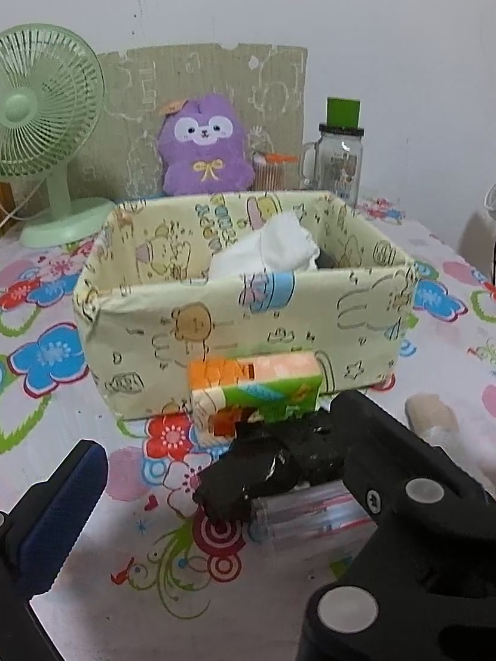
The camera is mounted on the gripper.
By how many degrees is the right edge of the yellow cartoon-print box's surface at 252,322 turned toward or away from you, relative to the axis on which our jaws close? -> 12° away from me
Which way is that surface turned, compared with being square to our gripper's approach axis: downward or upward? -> Downward
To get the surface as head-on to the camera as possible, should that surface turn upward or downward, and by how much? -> Turn it 38° upward
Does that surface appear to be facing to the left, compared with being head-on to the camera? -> No
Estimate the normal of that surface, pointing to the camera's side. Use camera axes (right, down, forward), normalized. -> x=0.19, y=0.62, z=-0.76
